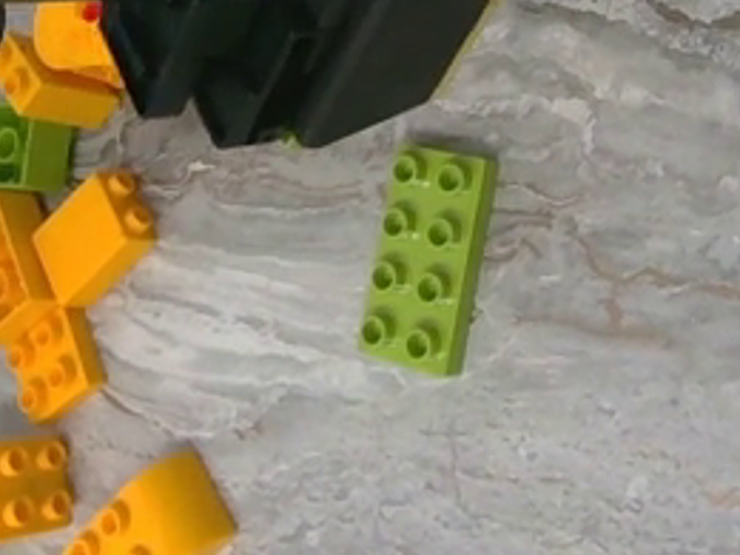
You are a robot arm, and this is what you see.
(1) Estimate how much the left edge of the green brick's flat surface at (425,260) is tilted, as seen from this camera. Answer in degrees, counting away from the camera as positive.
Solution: 30
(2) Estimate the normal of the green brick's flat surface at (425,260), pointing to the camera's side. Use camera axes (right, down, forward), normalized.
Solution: x=-0.54, y=-0.03, z=-0.84
